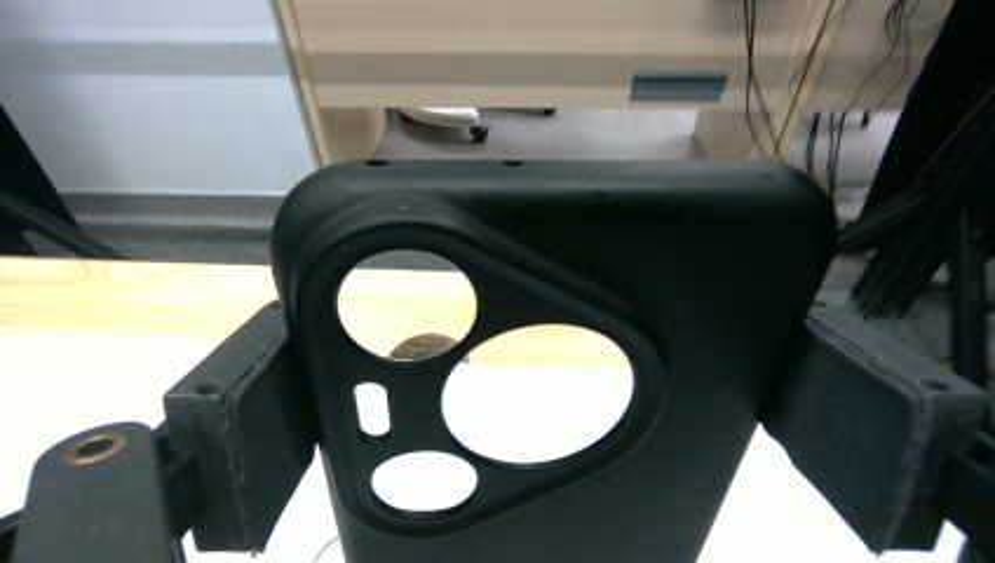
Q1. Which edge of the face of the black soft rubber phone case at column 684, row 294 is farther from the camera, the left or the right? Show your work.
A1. Normal (right, down, forward): (0.07, 0.40, -0.91)
Result: Right

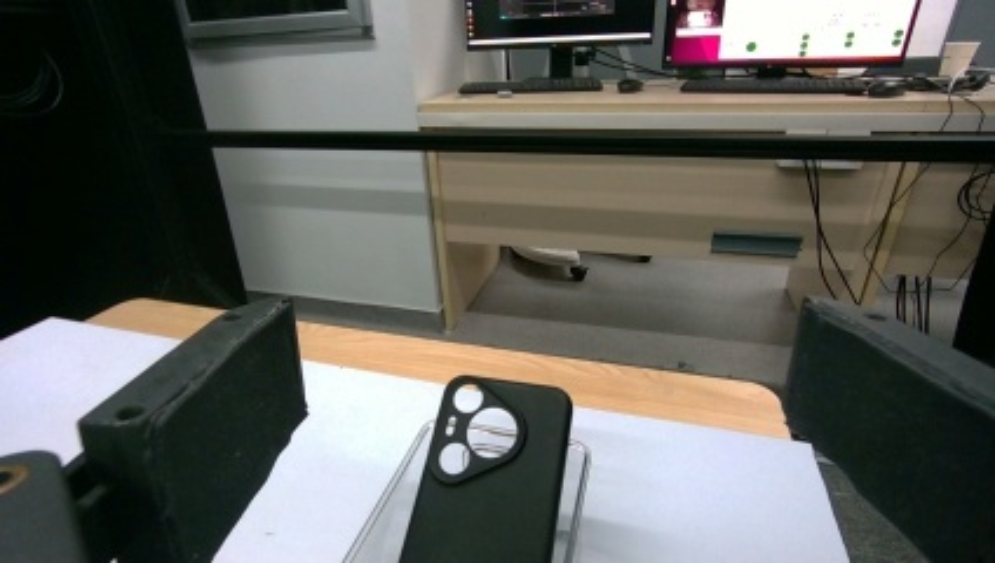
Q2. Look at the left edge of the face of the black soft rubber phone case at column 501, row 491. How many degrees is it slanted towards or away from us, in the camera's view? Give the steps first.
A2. Normal (right, down, forward): (-0.16, -0.55, -0.82)
Result: Away by 9°

